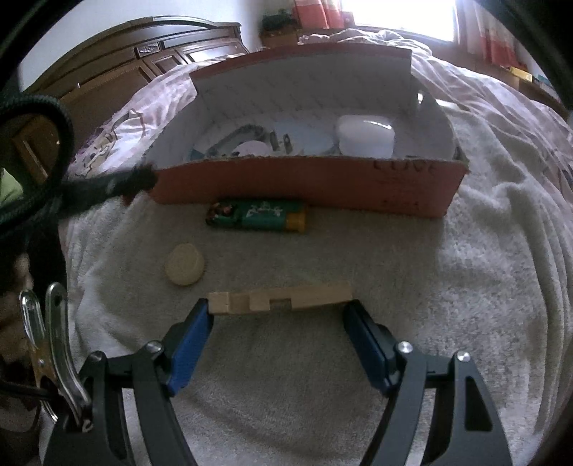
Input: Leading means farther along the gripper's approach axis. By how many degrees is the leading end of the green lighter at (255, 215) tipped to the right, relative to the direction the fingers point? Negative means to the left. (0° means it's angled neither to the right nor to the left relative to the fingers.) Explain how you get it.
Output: Ends: left (205, 215); right (306, 216)
Axis, right to left (right, down, forward): [-0.96, -0.04, 0.27]
Fingers: [-0.04, -0.20, 0.98]
Result: -72
